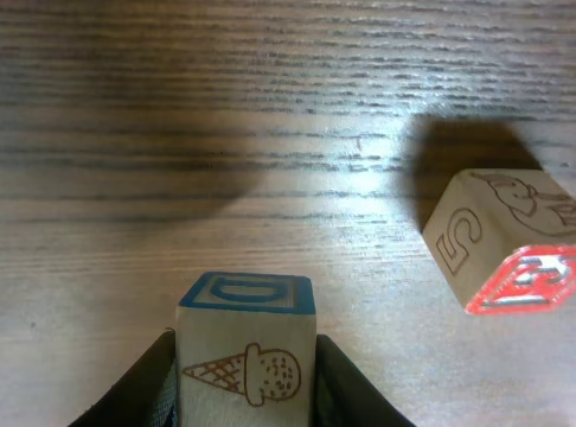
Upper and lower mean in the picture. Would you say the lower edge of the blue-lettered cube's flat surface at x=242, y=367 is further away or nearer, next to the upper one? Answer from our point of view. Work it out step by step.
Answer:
Normal (right, down, forward): [0.03, 0.10, -0.99]
Result: further away
